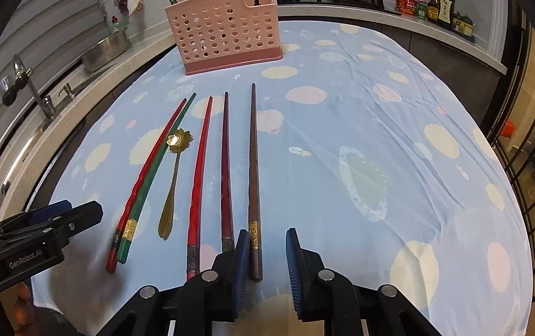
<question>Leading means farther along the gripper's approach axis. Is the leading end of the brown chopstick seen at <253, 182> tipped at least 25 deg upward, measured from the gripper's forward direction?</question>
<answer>Yes</answer>
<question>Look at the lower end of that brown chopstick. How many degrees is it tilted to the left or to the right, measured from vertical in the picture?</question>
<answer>To the right by 1 deg</answer>
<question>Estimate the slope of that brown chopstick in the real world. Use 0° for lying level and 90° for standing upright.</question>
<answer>1 deg</answer>
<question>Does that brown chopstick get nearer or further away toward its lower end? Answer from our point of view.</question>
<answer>Nearer</answer>
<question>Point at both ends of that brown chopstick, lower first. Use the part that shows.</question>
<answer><256, 282> and <253, 83></answer>
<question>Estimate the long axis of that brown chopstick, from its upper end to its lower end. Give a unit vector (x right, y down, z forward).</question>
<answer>(0.05, 0.75, -0.66)</answer>
